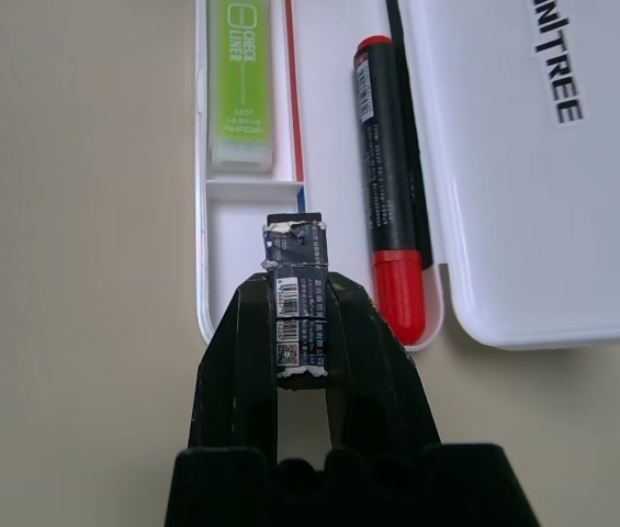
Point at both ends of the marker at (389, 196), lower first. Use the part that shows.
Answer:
(404, 344) and (372, 37)
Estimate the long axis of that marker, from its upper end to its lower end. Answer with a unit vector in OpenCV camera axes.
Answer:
(0.06, 0.98, -0.19)
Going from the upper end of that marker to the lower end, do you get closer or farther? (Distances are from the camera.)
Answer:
closer
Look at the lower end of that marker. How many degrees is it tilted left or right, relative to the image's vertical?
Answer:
6° right
